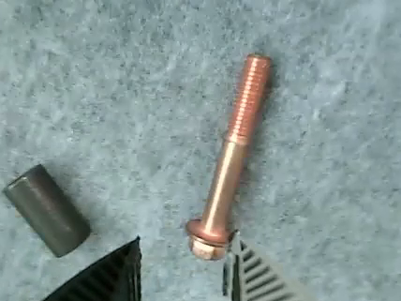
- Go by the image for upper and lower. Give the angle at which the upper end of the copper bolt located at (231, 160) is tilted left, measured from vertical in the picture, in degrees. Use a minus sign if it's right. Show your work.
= Ends: upper (263, 56); lower (201, 258)
Result: -17
